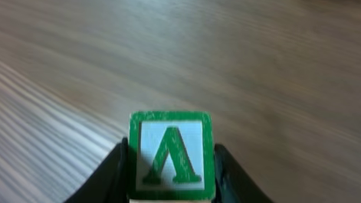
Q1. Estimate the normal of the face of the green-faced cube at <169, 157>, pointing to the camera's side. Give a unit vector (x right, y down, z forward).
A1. [0.02, -0.19, -0.98]

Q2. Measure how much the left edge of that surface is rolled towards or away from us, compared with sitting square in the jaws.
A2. 0 degrees

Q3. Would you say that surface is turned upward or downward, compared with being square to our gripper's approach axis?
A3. Up

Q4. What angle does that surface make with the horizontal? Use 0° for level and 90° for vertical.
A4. 28 degrees

